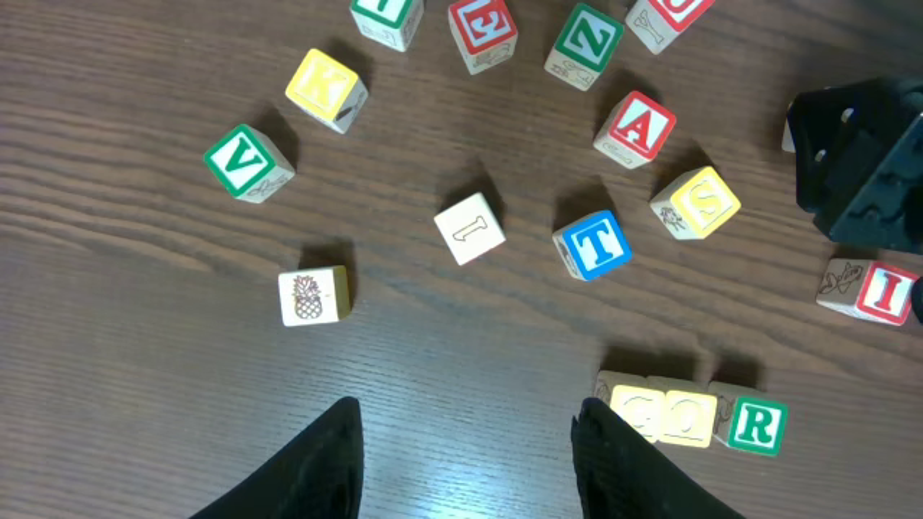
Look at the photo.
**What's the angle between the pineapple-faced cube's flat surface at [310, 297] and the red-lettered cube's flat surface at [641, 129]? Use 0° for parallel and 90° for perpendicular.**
2 degrees

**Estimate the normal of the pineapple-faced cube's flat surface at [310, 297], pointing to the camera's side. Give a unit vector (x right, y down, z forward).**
[0.01, 0.04, -1.00]

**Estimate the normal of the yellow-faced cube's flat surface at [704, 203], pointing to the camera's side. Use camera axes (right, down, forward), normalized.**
[0.01, 0.03, -1.00]

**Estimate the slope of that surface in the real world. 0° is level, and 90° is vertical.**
0 degrees

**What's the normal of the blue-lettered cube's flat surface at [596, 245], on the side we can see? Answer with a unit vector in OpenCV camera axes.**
[-0.01, 0.03, -1.00]

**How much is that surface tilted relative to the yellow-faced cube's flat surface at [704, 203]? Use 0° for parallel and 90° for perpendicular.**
1 degree

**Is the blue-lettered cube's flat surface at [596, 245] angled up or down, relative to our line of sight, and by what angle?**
0 degrees

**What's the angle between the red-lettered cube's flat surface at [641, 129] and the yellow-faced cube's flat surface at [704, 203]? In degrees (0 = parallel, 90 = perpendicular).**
2 degrees

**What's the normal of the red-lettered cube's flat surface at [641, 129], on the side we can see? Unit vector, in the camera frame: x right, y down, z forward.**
[-0.03, 0.03, -1.00]

